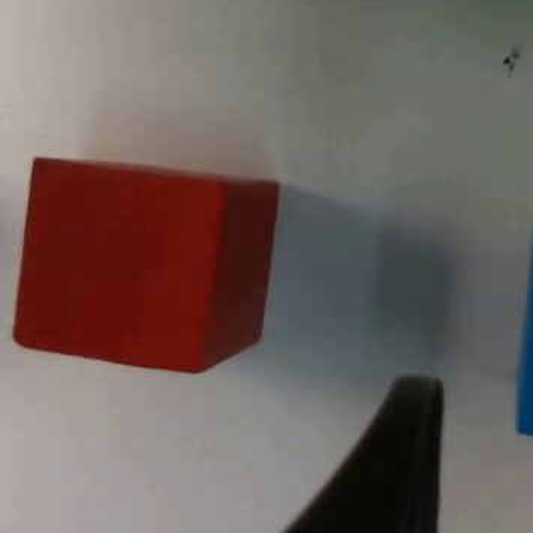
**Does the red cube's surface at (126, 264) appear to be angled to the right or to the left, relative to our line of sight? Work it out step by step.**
Normal (right, down, forward): x=-0.30, y=0.06, z=-0.95
Result: left

